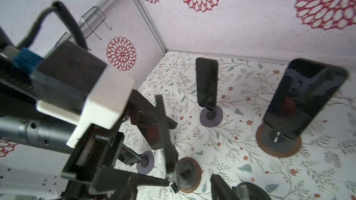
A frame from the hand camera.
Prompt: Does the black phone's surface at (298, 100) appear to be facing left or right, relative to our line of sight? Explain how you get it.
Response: Normal (right, down, forward): x=-0.84, y=0.37, z=-0.40
Result: left

